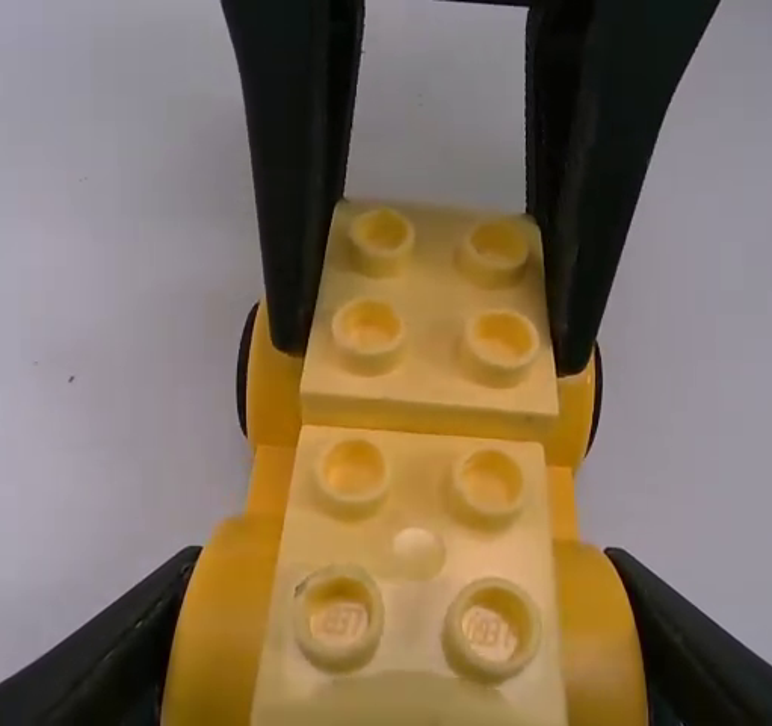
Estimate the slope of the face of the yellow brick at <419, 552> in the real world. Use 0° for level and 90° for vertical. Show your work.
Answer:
Normal (right, down, forward): x=0.05, y=-0.57, z=-0.82
Up: x=0.08, y=-0.57, z=-0.82
Result: 2°
